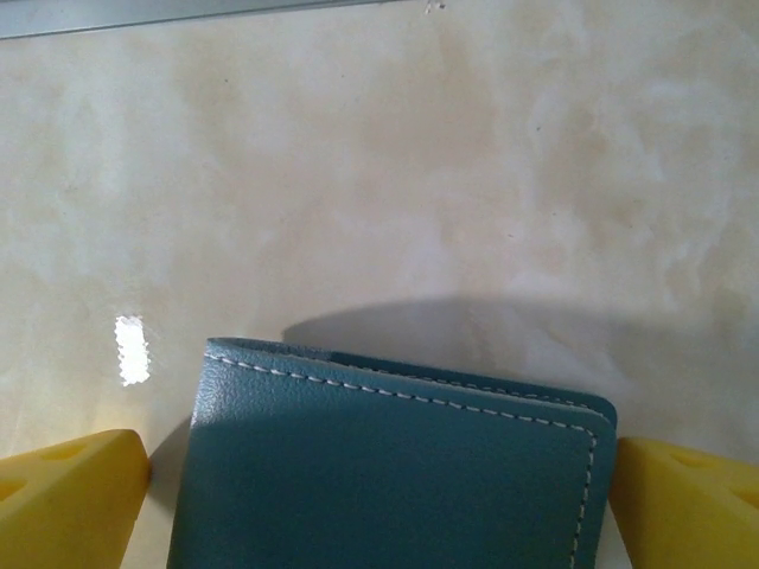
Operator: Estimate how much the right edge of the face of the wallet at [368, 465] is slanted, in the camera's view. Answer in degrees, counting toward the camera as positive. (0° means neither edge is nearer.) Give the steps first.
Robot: Normal (right, down, forward): (-0.04, -0.01, -1.00)
Result: 4
